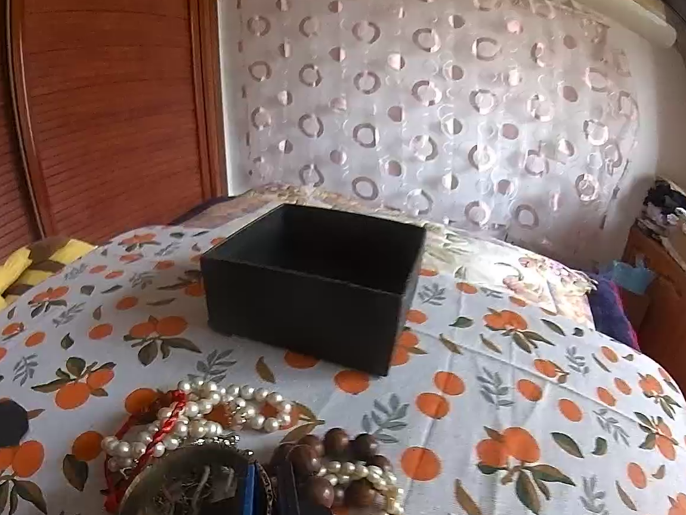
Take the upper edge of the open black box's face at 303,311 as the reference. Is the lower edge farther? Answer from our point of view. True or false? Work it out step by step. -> Normal (right, down, forward): [-0.31, 0.38, -0.87]
Result: True.
